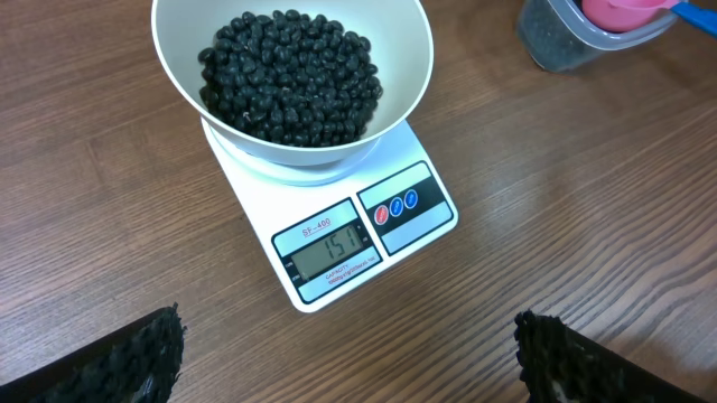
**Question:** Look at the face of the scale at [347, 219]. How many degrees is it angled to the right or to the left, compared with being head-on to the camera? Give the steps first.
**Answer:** Normal (right, down, forward): [0.27, -0.18, -0.95]
Result: To the right by 14°.

